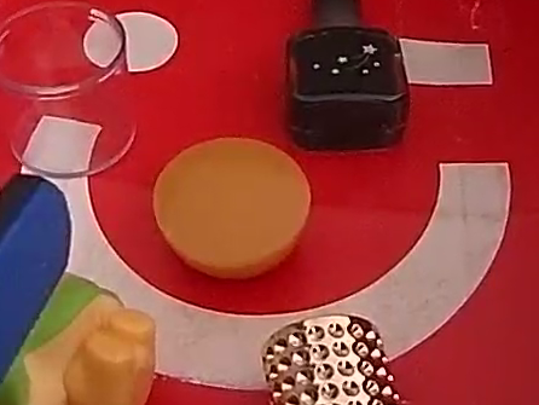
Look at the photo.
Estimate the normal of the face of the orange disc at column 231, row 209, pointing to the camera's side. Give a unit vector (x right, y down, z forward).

(-0.06, -0.54, -0.84)

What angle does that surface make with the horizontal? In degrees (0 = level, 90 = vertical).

7°

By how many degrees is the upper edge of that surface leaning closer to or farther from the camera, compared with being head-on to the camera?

farther by 32°

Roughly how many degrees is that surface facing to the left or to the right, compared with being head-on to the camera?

left by 7°

